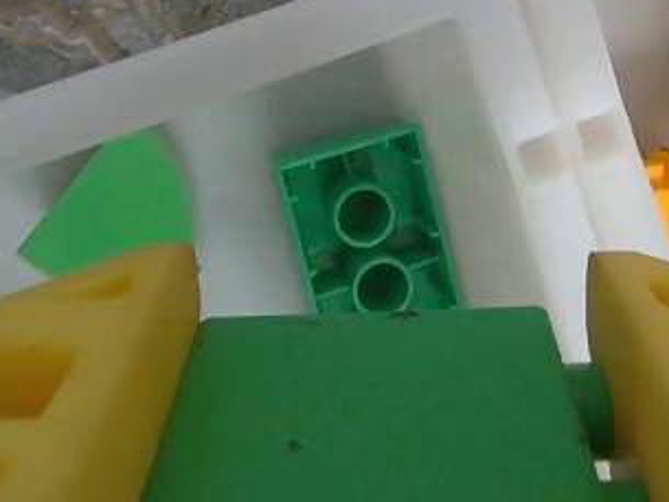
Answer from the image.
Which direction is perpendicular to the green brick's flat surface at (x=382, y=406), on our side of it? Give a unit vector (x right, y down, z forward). (-0.08, -0.81, -0.58)
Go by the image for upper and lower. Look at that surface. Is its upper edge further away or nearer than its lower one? further away
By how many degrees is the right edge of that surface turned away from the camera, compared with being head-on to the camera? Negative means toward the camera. -5
